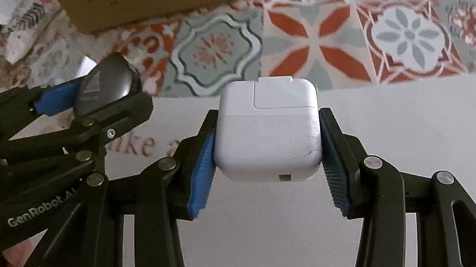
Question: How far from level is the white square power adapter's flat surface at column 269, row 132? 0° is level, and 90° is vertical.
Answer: 5°.

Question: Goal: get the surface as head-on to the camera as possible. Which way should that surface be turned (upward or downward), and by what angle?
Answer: Turn it 20° down.

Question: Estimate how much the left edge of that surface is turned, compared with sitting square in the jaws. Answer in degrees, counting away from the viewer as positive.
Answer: 4

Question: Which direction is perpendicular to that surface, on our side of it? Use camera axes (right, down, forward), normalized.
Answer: (-0.18, -0.34, -0.92)

